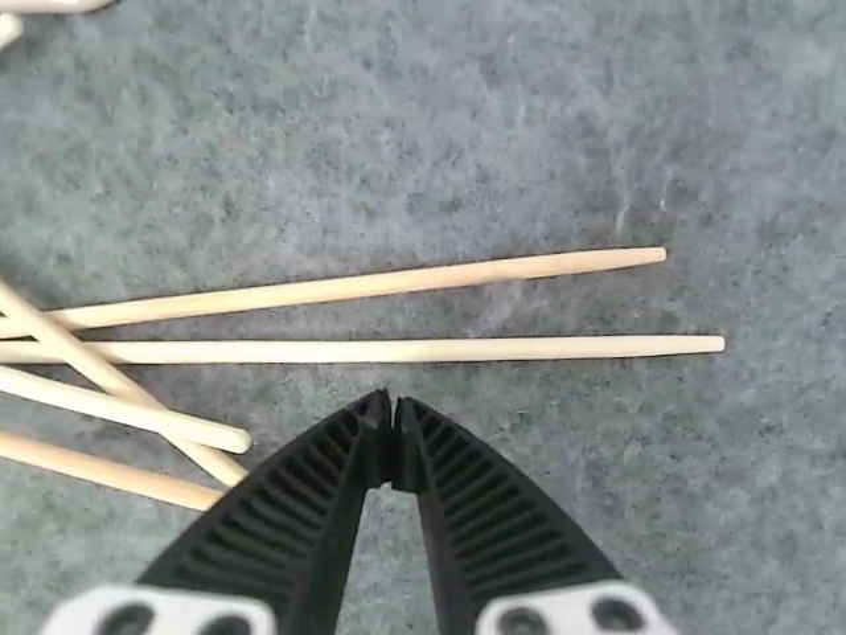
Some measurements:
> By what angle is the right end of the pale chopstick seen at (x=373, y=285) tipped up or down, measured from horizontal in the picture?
6° up.
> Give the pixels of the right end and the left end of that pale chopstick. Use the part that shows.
(x=665, y=252) and (x=47, y=321)
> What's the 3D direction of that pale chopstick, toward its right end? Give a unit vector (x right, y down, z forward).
(0.99, -0.11, 0.01)
